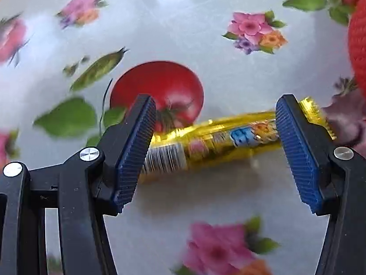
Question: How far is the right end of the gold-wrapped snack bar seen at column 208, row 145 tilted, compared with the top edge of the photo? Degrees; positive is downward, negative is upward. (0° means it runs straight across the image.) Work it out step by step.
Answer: Ends: right column 278, row 125; left column 137, row 159
Result: -14

